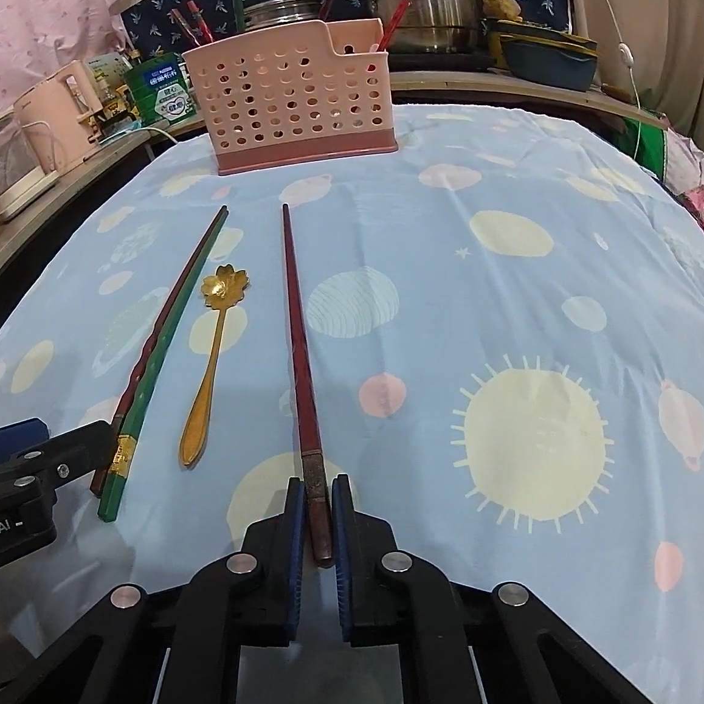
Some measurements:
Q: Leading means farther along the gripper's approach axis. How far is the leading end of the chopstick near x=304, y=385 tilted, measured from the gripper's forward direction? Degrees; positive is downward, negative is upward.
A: -39
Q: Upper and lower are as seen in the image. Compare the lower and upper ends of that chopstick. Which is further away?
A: upper
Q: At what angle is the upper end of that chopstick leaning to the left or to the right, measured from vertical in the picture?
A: left by 6 degrees
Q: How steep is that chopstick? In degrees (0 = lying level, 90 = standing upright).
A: 1 degree
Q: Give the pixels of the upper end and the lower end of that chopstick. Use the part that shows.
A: x=284, y=204 and x=325, y=567
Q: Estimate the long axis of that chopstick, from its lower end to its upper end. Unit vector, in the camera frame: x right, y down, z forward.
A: [-0.17, -0.72, 0.67]
